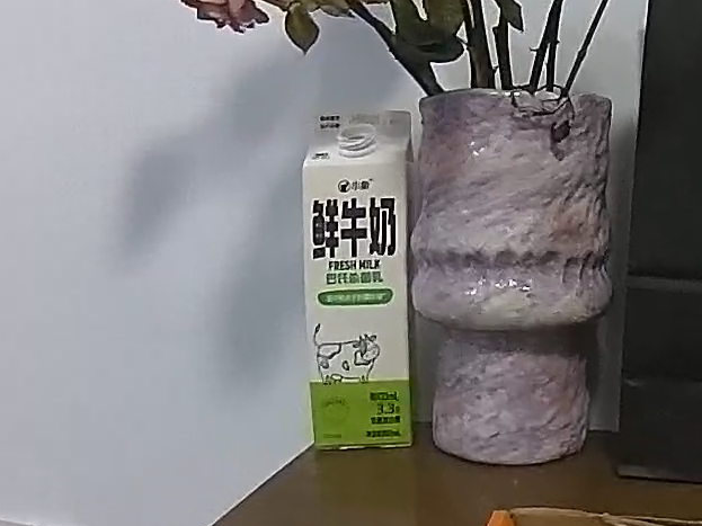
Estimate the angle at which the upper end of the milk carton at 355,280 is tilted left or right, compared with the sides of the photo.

0 degrees

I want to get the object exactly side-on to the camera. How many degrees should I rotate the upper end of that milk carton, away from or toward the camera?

Turn it 6 degrees away from the camera

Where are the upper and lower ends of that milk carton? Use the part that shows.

359,113 and 361,448

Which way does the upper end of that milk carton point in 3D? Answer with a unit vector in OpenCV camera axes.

[-0.02, -1.00, -0.08]

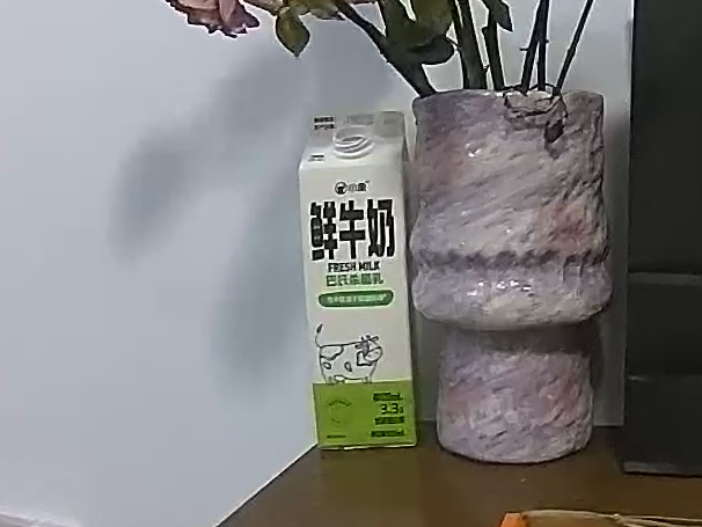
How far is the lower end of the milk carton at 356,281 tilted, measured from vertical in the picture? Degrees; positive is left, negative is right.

-4

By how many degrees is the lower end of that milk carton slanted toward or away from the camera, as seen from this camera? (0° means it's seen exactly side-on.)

7 degrees away

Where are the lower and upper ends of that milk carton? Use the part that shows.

370,448 and 348,114

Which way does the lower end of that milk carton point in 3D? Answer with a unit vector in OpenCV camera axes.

[0.07, 0.99, 0.09]

